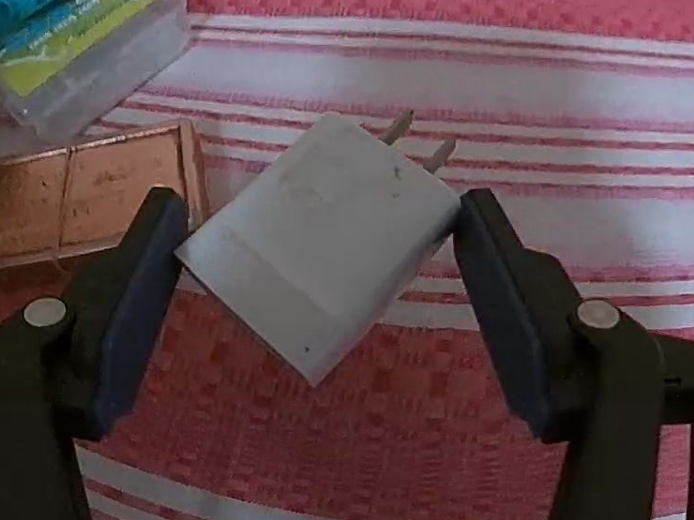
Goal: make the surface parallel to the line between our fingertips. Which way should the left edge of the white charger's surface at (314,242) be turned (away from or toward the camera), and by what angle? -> Turn it 1° toward the camera
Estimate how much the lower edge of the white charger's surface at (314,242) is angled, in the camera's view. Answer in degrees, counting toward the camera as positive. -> 21
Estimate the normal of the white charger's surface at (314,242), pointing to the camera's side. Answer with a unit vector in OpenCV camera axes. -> x=0.03, y=-0.33, z=-0.94
